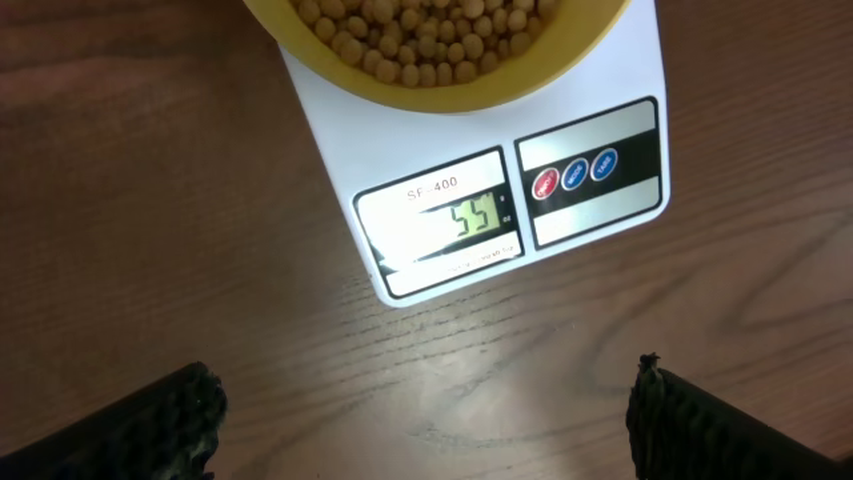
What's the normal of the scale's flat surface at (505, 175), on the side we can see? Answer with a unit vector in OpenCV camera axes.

x=0.17, y=0.37, z=-0.91

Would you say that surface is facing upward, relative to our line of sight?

no

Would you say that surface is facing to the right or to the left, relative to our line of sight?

right

